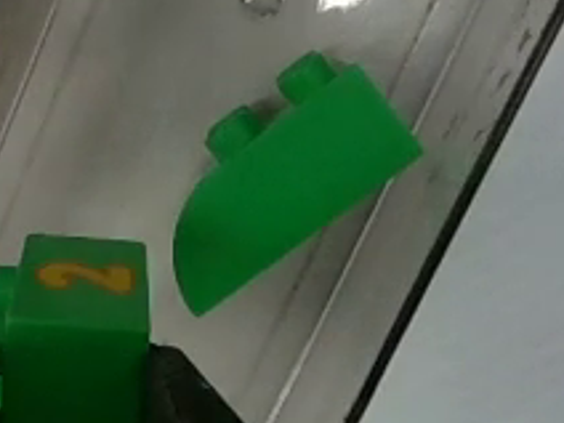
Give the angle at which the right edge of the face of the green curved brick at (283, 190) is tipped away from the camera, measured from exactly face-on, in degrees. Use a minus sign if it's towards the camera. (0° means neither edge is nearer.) 2
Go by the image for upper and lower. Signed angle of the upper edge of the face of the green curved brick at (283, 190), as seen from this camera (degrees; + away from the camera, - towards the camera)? -7
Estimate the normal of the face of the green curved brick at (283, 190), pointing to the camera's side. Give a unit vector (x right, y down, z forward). (0.03, 0.15, -0.99)
